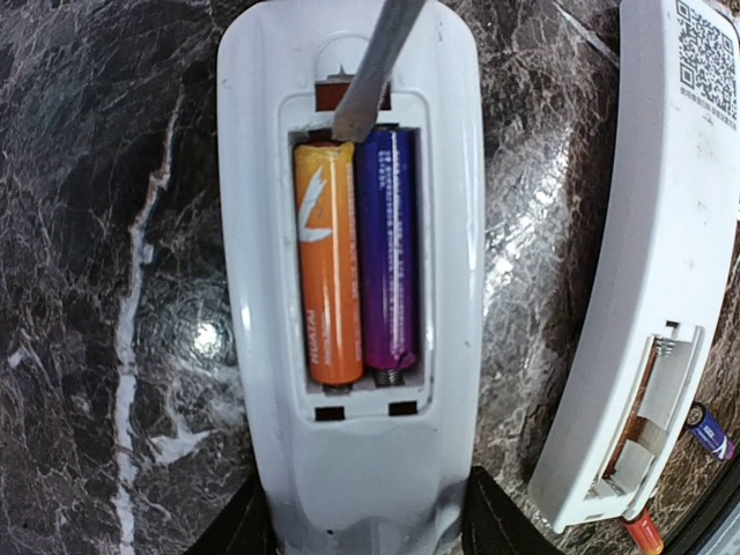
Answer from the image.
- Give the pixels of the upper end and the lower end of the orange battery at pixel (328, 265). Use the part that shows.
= (321, 144) and (337, 386)
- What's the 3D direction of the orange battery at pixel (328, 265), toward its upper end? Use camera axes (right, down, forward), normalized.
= x=-0.05, y=-0.98, z=-0.18
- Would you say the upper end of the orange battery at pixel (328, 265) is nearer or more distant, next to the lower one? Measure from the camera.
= nearer
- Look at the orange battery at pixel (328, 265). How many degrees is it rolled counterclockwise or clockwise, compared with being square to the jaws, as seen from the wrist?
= 2° counterclockwise
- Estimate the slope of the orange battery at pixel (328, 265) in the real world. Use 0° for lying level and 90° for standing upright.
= 1°
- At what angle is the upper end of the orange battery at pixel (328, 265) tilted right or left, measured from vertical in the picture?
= 4° left
